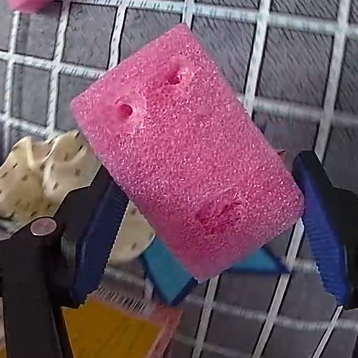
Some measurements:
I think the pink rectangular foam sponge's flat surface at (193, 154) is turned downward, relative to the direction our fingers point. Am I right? No.
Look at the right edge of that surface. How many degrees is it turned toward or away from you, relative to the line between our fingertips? 0 deg.
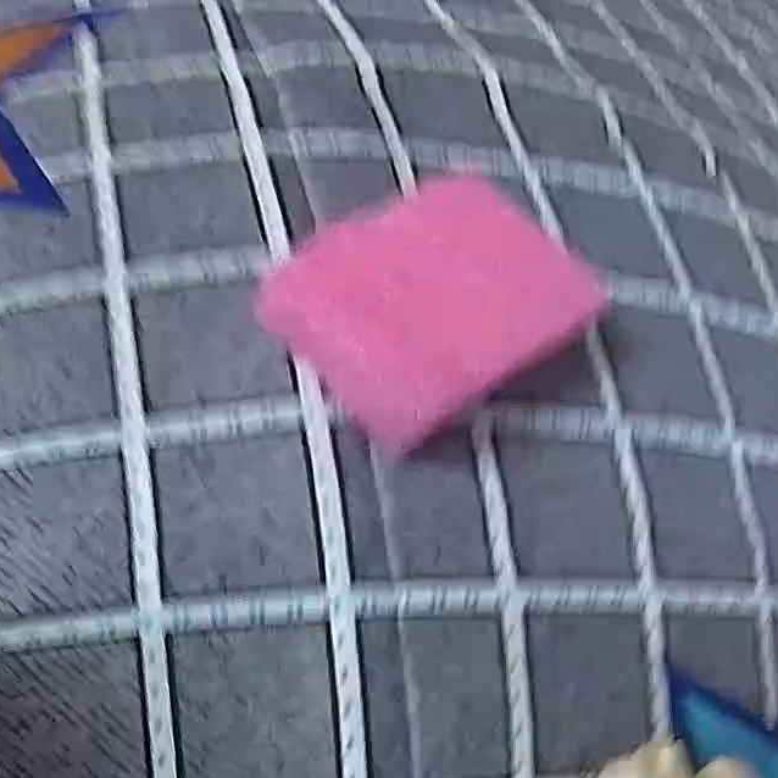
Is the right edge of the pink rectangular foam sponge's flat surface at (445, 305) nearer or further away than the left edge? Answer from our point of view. Further away.
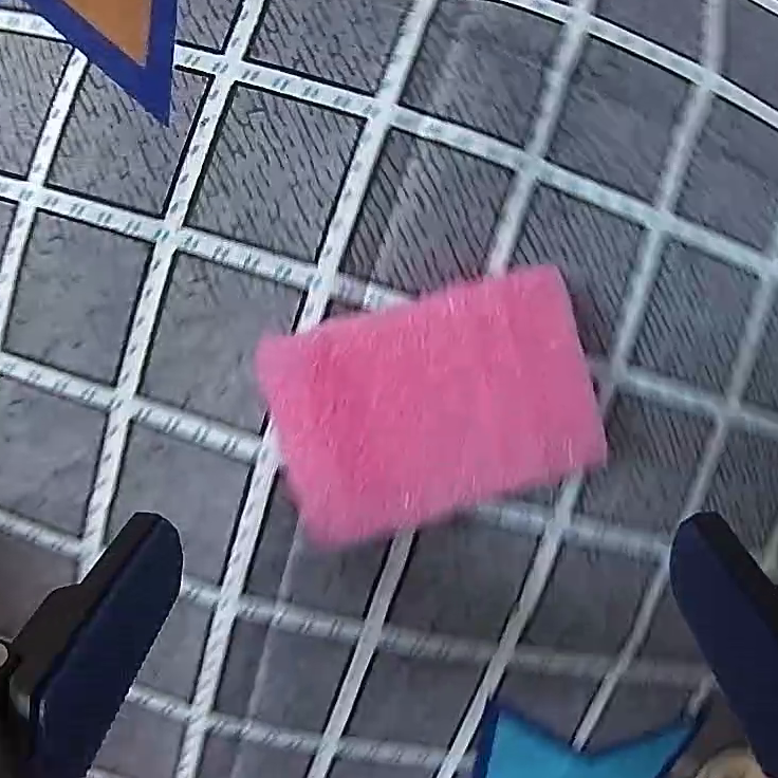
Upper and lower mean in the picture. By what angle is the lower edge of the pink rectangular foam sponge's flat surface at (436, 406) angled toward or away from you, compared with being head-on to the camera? 13 deg away.
